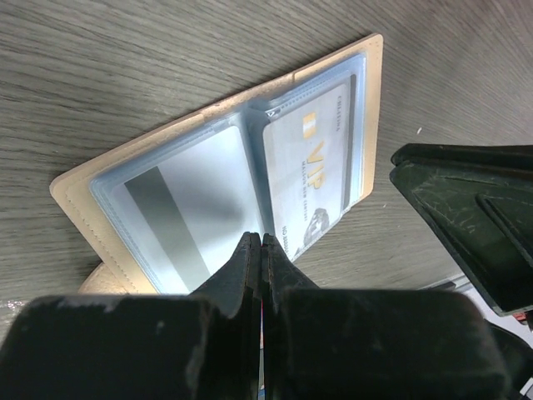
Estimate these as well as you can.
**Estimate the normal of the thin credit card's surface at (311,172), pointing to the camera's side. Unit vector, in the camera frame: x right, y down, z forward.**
(0.67, 0.40, -0.63)

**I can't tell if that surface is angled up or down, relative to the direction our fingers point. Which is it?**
Up.

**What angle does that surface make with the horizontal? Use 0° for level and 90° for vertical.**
6 deg.

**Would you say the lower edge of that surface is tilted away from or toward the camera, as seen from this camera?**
Away from the camera.

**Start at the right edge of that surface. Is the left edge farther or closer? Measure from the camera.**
Closer.

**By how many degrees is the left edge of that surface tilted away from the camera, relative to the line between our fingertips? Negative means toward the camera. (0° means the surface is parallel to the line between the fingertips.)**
-41

